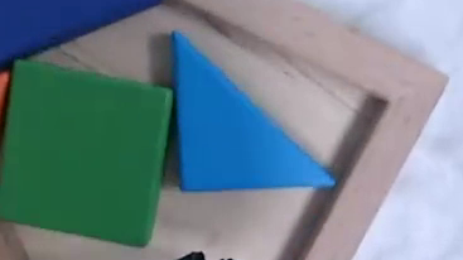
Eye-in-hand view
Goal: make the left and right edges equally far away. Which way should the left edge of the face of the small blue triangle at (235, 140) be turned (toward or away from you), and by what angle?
0 degrees.
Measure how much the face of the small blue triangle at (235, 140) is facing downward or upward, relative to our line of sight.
Down by 1 degree.
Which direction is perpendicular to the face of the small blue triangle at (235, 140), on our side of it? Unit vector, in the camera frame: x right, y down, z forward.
[0.00, 0.00, -1.00]
